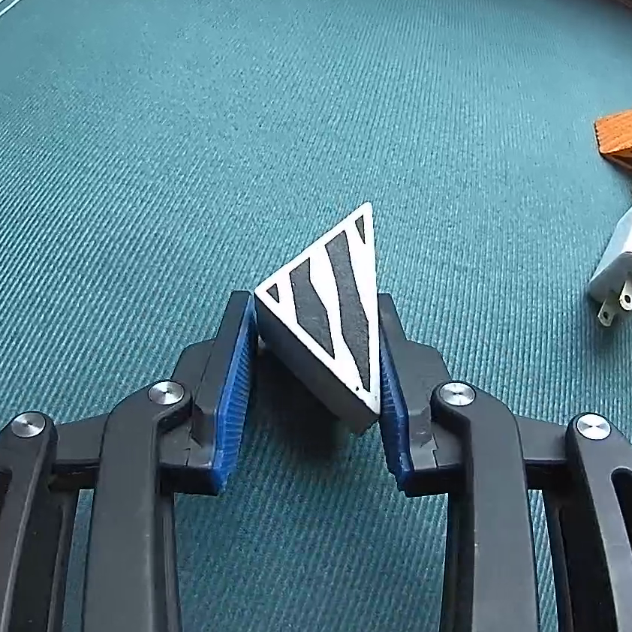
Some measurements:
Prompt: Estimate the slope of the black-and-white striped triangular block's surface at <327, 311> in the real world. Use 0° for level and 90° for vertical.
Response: 3°

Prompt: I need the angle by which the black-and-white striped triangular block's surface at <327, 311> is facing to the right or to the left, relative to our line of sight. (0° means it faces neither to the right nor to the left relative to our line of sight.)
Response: 6° right

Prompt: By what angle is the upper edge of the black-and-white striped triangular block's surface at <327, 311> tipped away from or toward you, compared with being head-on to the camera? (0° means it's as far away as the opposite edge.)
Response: 25° away

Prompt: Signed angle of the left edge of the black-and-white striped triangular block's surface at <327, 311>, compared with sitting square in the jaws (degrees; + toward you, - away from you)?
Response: 3

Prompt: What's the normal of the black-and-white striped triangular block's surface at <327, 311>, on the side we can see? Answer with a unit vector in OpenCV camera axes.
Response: x=0.08, y=-0.41, z=-0.91

